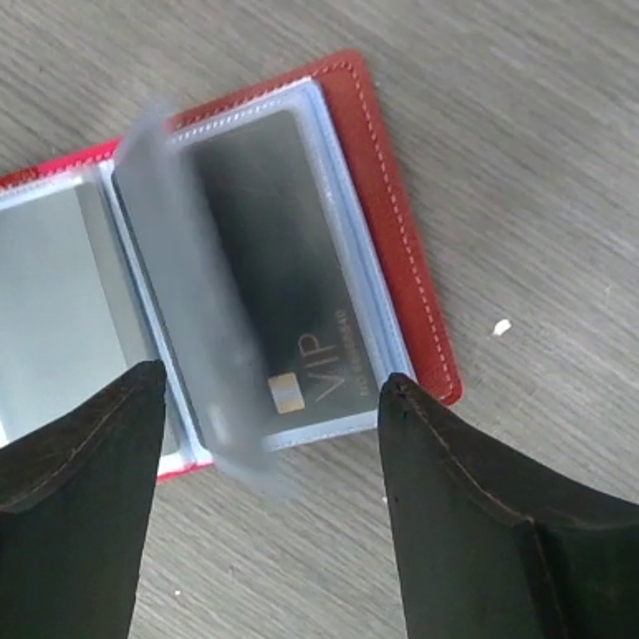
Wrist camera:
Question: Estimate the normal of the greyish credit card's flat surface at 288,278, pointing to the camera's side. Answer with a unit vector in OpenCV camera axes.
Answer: x=-0.07, y=0.19, z=-0.98

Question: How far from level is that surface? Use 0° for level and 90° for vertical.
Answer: 2°

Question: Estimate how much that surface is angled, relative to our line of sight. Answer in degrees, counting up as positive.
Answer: -7

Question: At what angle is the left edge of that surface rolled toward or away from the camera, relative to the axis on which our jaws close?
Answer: 7° away from the camera

